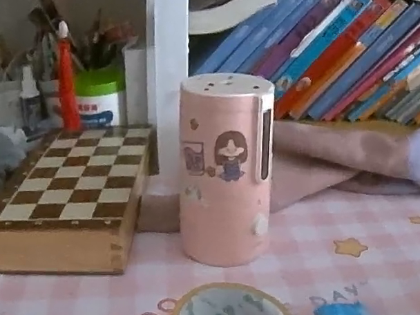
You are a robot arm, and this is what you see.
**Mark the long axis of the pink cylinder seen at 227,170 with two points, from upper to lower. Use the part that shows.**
227,73 and 227,266

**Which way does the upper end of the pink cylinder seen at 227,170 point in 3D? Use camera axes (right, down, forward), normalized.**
x=-0.02, y=-0.92, z=-0.38

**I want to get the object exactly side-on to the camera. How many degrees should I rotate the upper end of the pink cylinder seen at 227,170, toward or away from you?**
turn it away from me by 25 degrees

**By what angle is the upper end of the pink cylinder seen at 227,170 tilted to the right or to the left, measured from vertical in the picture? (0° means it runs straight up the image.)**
0 degrees

